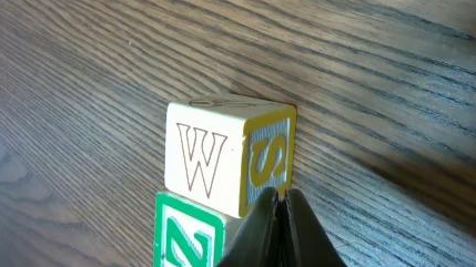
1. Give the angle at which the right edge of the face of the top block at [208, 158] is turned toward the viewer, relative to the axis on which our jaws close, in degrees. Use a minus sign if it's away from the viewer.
31
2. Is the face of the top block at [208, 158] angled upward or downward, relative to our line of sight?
downward
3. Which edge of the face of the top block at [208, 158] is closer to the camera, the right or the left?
the right edge
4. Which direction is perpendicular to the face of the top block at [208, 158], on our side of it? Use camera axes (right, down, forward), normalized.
[-0.61, 0.20, -0.77]
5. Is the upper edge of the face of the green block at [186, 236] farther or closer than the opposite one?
closer
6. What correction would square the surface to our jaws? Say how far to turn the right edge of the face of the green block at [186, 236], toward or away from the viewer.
turn it away from the viewer by 31 degrees
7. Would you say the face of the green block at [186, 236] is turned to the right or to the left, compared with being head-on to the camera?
to the left
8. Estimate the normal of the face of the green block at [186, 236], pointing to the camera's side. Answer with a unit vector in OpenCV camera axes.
[-0.61, 0.17, -0.77]
